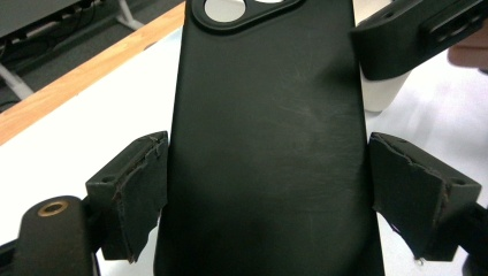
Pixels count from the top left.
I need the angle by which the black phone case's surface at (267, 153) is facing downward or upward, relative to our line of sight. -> Up by 9°
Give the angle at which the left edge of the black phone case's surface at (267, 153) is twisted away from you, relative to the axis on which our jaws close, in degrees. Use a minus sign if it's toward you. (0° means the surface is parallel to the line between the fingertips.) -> -2
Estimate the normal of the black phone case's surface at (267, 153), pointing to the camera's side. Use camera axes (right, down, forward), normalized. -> [0.03, -0.22, -0.98]
